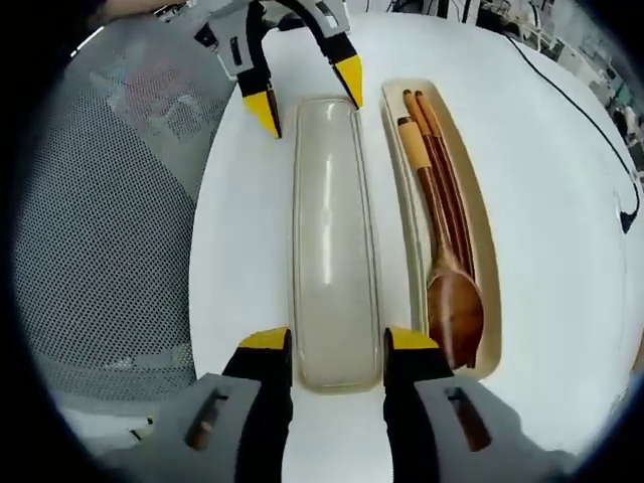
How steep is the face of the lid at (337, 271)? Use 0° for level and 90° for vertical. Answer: 6°
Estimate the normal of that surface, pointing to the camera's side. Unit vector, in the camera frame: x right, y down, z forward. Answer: x=-0.12, y=-0.24, z=-0.96
